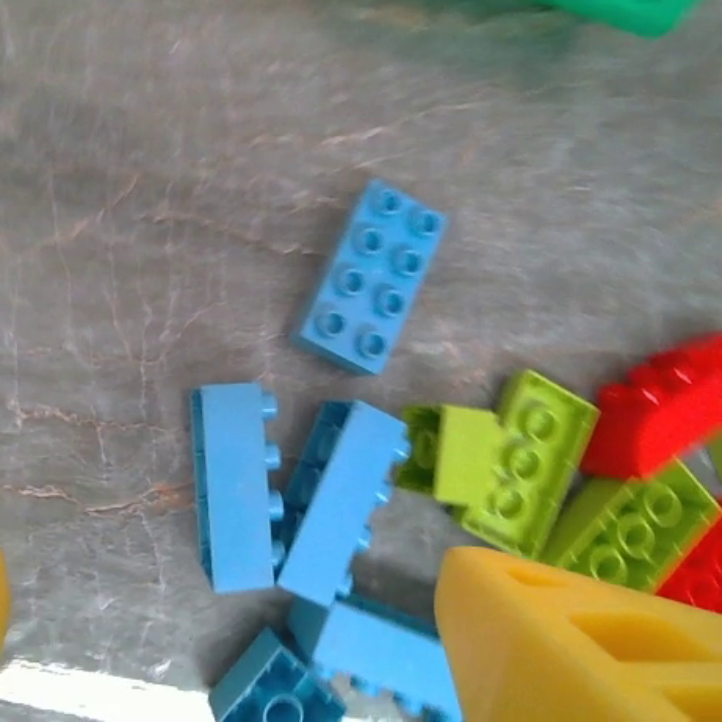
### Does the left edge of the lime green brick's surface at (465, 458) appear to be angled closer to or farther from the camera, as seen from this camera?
Closer.

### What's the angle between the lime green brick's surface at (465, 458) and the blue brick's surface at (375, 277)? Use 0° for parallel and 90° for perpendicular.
1°.

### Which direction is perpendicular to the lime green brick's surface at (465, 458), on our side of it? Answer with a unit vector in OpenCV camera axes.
[0.39, -0.07, -0.92]

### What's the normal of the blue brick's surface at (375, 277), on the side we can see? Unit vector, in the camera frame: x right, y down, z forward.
[0.38, -0.07, -0.92]

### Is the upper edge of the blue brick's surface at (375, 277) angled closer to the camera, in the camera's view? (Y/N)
N

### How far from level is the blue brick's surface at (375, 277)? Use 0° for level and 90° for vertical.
1°.

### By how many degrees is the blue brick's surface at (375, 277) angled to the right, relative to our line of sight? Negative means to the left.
24

